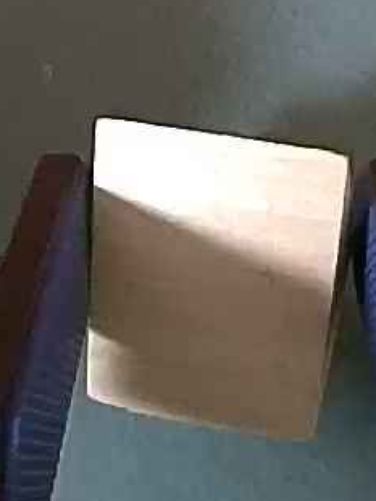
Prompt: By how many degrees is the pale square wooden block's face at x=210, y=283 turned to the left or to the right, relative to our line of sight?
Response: 16 deg left

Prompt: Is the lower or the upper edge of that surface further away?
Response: lower

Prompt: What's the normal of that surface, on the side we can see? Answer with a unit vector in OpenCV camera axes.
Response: x=-0.27, y=0.37, z=-0.89

